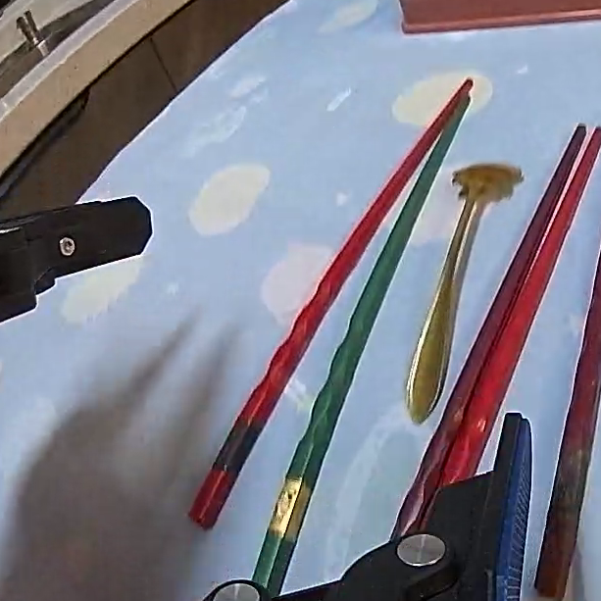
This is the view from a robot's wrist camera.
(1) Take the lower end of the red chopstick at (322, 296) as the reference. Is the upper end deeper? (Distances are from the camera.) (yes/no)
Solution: yes
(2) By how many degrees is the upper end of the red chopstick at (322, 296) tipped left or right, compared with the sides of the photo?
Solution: 31 degrees right
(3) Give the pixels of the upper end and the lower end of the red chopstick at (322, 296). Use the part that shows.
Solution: (470, 79) and (199, 525)
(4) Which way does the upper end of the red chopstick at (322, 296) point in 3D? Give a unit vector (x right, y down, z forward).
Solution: x=0.50, y=-0.77, z=0.40
